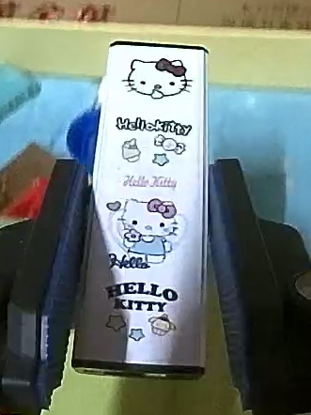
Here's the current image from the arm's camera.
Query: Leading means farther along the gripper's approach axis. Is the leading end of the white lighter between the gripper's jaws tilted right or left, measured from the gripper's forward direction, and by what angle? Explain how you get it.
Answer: Ends: upper column 157, row 44; lower column 135, row 374
Axis, lower to upper (right, down, forward): (0.05, -0.93, 0.37)
Fingers: (-0.01, -0.54, 0.84)
Result: 4 deg right
